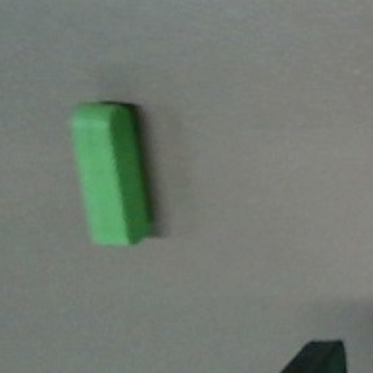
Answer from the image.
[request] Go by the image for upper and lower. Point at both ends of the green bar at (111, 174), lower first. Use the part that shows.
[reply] (121, 245) and (102, 102)
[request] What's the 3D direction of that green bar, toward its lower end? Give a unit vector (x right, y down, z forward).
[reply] x=0.11, y=0.92, z=0.37
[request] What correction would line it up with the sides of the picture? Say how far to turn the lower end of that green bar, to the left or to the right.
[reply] Turn it 8 degrees left
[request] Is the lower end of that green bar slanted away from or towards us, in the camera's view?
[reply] Away
